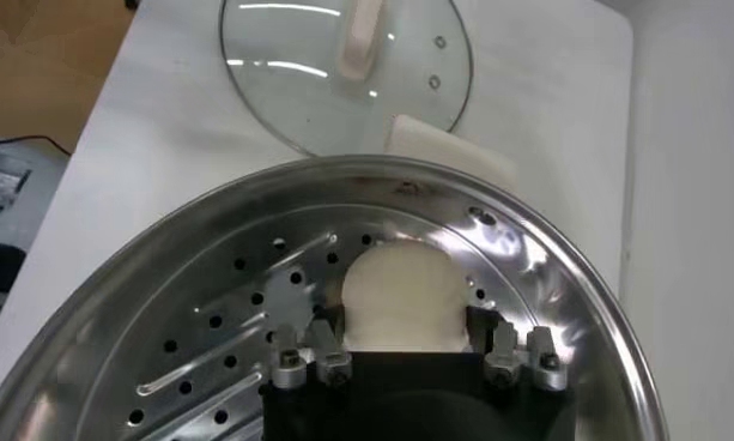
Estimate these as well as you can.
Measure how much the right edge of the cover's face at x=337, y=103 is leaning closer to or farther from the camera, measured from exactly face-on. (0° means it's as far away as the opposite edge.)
8° farther

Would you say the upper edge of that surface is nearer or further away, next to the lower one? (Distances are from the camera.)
Further away

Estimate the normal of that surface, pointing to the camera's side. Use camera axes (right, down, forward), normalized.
(0.19, -0.19, -0.96)

